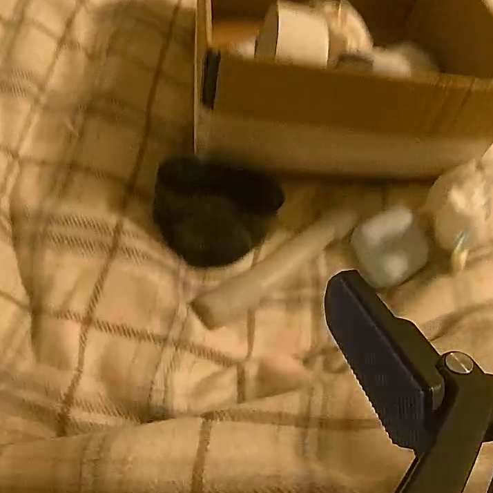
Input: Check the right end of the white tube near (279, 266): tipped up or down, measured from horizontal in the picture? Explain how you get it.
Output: Ends: right (353, 207); left (200, 320)
Result: Up
